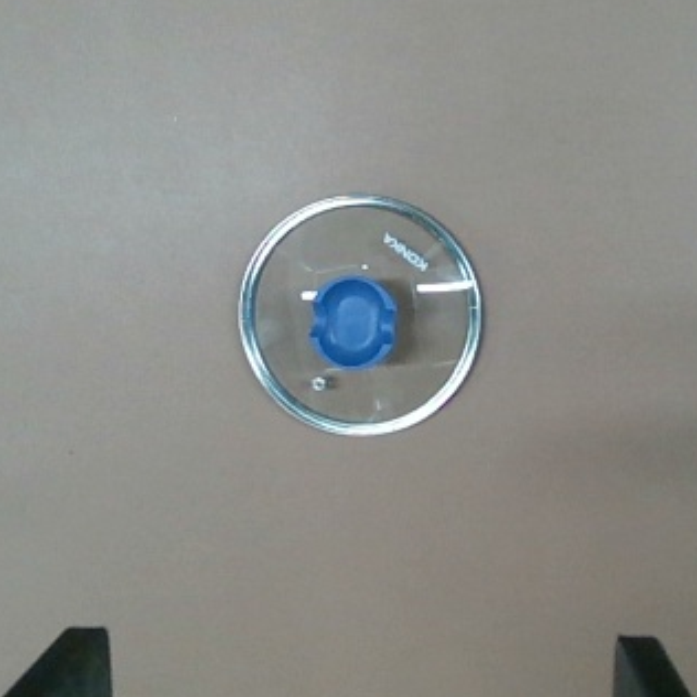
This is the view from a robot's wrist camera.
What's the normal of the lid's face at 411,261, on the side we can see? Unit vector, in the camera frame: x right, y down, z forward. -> (-0.13, 0.13, -0.98)
